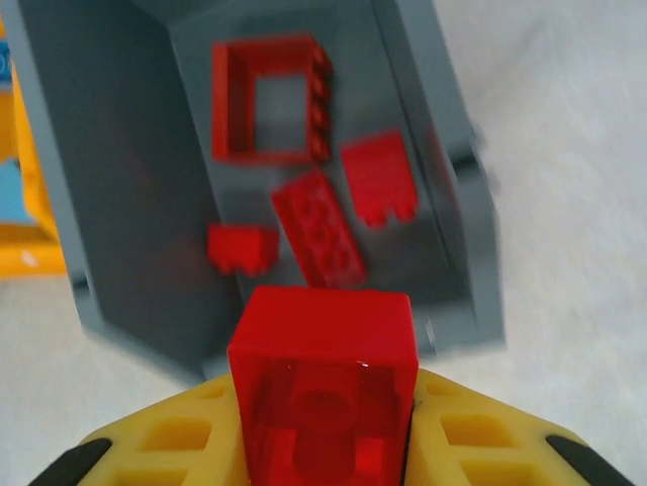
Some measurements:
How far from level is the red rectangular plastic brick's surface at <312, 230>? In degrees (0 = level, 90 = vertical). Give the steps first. Normal (right, down, forward): x=-0.26, y=0.10, z=-0.96
Up: x=-0.23, y=0.04, z=-0.97
Result: 4 deg
